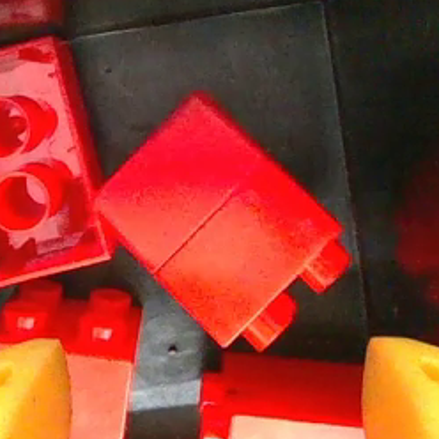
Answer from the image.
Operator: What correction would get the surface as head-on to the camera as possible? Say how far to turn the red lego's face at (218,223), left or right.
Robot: turn it 1° left
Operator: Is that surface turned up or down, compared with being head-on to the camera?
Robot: down
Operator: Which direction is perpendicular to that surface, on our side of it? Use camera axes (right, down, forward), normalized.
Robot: [0.02, 0.20, -0.98]
